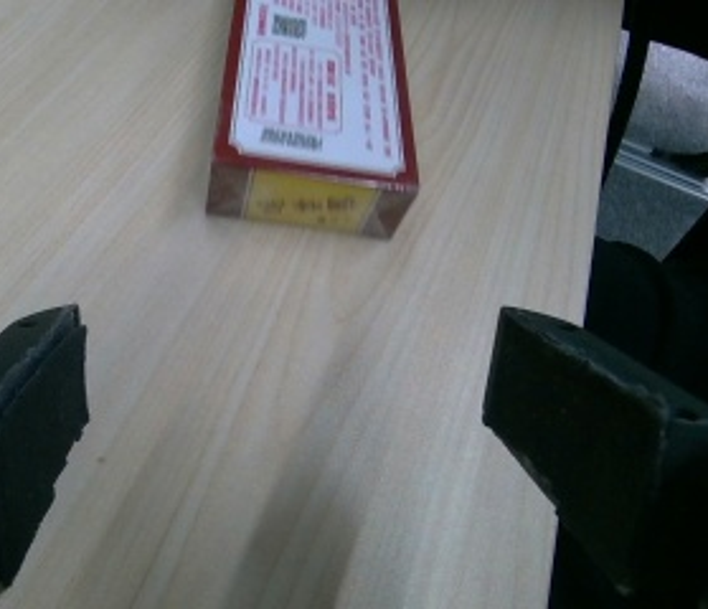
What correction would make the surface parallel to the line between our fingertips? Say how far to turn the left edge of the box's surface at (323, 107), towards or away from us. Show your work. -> Normal (right, down, forward): x=0.29, y=-0.49, z=-0.83
Line between the fingertips: x=0.98, y=0.00, z=0.20
Result: Turn it away from us by 6 deg.
